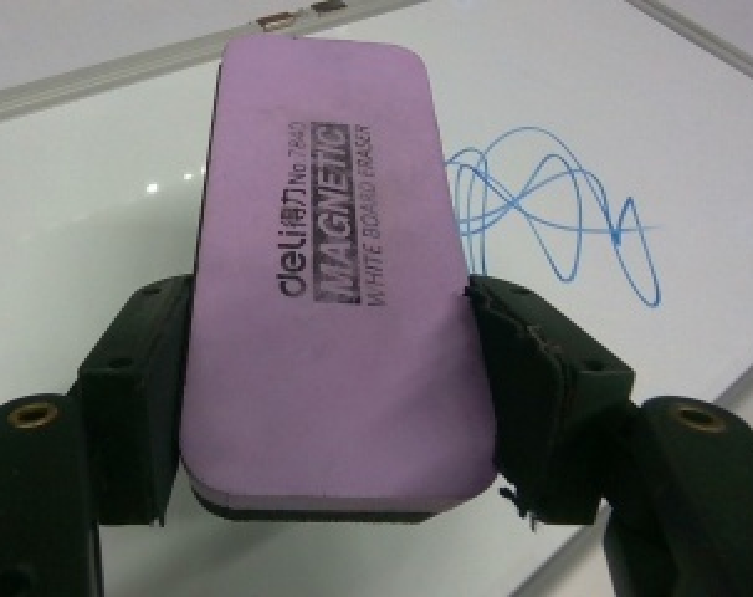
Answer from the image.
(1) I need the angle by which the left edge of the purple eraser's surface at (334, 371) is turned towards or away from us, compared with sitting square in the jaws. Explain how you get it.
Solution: Normal (right, down, forward): [0.25, -0.39, -0.89]
Line between the fingertips: [0.98, 0.00, 0.18]
Result: 5° towards.
